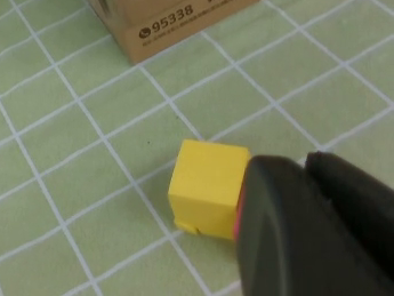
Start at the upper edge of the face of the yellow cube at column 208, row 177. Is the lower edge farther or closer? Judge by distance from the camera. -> Closer.
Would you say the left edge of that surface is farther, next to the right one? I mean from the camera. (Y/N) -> Y
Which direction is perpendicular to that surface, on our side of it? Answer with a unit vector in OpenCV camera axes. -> [-0.17, -0.55, -0.82]
